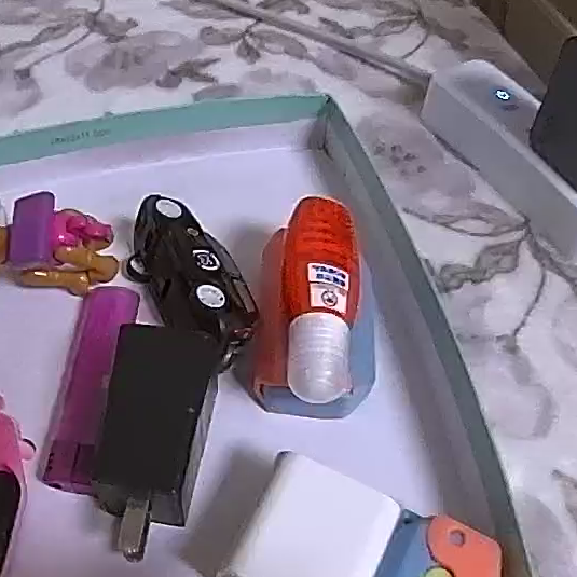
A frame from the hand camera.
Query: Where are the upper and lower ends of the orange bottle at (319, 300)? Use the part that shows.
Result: (320, 197) and (315, 403)
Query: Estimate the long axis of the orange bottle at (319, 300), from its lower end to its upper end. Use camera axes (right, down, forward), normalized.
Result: [0.06, -0.83, 0.56]
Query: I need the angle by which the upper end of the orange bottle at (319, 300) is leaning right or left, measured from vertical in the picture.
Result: 2 degrees right
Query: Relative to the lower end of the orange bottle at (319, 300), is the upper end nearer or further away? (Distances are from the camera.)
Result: further away
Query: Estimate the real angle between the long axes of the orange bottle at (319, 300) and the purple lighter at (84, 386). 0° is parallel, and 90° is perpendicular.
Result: 3 degrees
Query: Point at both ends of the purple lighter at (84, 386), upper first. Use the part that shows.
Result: (110, 283) and (58, 489)
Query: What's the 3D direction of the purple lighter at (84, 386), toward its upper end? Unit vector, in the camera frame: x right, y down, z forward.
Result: [0.07, -0.80, 0.60]
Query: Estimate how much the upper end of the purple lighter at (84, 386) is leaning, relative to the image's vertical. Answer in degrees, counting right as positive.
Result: 14
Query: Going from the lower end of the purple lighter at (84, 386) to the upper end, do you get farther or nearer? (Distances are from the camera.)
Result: farther
